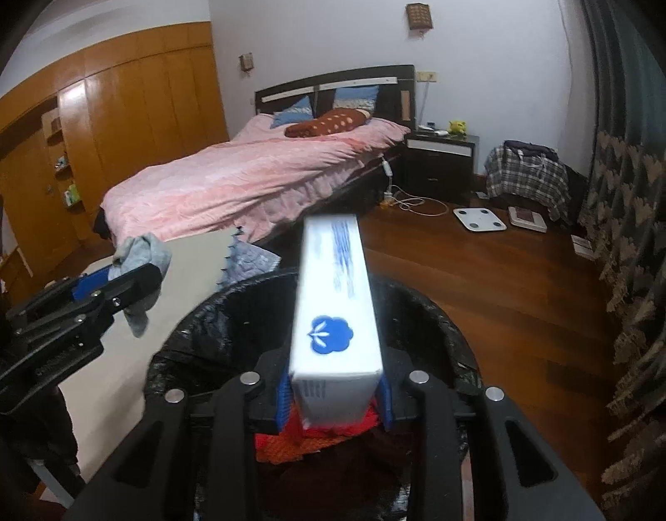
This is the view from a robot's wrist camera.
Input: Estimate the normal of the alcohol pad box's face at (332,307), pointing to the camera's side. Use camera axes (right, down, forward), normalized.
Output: x=-0.02, y=-0.70, z=-0.71
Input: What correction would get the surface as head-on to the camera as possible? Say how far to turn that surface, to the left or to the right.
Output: turn it to the right by 2 degrees
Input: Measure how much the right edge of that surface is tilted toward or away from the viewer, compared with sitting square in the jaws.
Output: toward the viewer by 1 degree
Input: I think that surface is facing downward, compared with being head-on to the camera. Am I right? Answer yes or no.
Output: no
